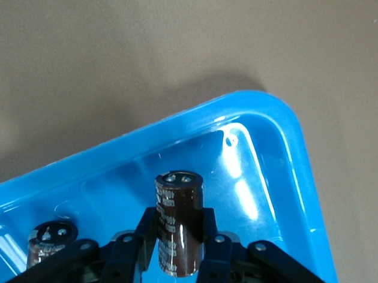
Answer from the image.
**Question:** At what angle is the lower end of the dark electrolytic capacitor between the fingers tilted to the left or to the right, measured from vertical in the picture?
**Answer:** 2 degrees right

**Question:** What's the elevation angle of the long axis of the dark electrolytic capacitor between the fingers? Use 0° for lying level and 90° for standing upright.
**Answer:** 7 degrees

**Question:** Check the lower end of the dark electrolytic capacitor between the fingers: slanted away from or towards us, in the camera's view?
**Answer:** Away

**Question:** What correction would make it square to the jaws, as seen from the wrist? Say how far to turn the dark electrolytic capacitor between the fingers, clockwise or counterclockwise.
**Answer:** 0 degrees

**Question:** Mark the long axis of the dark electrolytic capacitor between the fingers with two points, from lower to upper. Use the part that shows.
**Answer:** (181, 276) and (177, 171)

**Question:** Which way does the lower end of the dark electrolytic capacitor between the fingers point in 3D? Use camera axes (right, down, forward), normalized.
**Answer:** x=0.02, y=0.99, z=0.17

